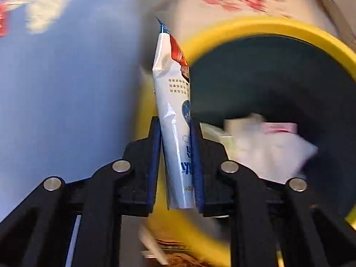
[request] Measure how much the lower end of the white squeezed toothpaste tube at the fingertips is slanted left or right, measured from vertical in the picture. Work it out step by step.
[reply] Ends: lower (182, 209); upper (167, 23)
Result: 5° right
